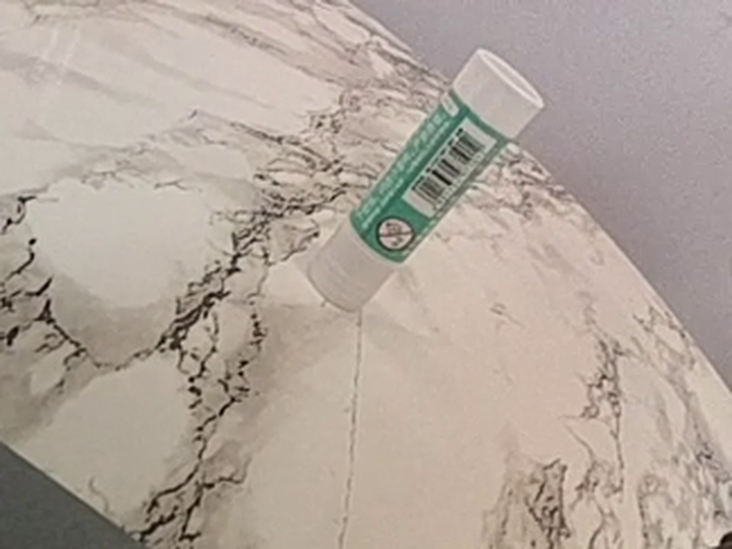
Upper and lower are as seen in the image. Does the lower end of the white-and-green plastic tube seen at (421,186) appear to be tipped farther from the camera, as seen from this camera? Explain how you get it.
Ends: lower (324,297); upper (518,73)
Axis, upper to lower (right, down, forward): (-0.60, 0.65, 0.47)
Result: yes
